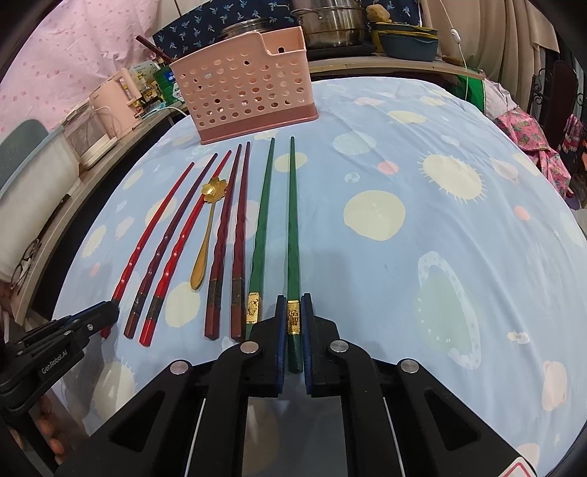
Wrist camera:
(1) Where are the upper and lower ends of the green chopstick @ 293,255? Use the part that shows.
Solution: 291,136 and 294,373
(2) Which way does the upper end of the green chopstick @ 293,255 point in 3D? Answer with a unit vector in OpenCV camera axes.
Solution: [-0.01, -0.76, 0.66]
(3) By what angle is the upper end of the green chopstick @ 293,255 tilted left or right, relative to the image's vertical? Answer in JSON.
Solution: {"direction": "left", "degrees": 1}
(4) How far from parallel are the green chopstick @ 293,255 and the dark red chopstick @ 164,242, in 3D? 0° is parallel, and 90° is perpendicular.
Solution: 8°
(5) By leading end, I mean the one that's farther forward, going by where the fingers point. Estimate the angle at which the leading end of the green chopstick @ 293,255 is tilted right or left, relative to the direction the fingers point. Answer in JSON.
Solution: {"direction": "left", "degrees": 1}
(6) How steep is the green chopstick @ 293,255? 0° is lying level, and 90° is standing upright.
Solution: 2°
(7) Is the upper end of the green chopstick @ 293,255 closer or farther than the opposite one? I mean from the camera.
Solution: farther
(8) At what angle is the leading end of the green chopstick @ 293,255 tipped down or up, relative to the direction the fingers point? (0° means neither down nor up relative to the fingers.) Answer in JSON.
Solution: {"direction": "up", "degrees": 36}
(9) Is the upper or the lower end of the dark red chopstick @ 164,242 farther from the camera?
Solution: upper
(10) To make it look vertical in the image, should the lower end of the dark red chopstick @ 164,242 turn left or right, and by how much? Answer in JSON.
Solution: {"turn": "right", "degrees": 26}
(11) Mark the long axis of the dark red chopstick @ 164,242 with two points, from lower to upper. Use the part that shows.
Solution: 127,337 and 216,153
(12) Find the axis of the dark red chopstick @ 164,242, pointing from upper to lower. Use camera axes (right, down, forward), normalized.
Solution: [-0.12, 0.79, -0.61]
